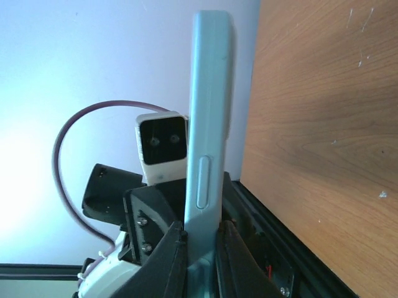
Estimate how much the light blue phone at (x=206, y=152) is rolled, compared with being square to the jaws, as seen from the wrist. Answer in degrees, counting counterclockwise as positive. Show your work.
Ends: upper (x=213, y=10); lower (x=199, y=297)
Axis, lower to upper (right, down, forward): [0.04, -0.99, -0.15]
Fingers: [0.01, -0.47, 0.88]
Result: -3
